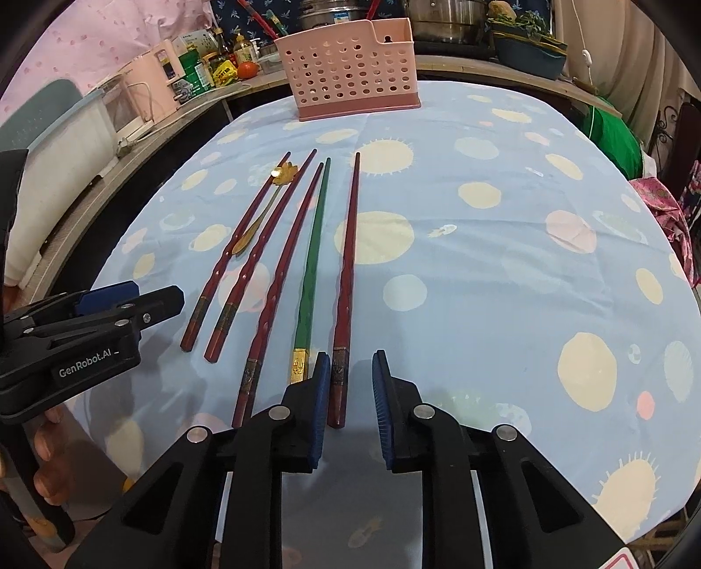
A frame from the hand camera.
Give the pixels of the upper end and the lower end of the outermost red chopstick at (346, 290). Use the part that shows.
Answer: (358, 152) and (335, 428)
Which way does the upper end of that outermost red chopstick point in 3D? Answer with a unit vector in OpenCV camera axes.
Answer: [0.06, -0.82, 0.58]
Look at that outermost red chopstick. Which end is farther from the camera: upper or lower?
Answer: The upper end
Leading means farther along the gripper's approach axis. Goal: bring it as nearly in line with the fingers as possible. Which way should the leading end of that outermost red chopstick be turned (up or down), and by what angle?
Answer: Turn it 42 degrees down
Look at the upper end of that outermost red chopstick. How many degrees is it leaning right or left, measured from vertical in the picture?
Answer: 5 degrees right
